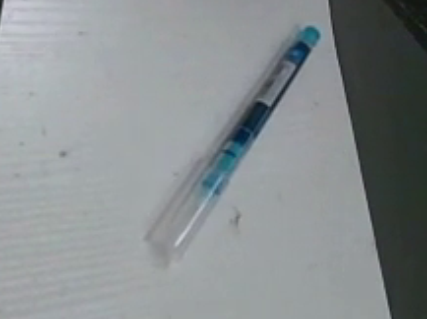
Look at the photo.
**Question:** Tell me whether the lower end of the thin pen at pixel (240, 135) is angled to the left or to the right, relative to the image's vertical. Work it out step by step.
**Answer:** Ends: lower (161, 253); upper (313, 25)
Result: to the left

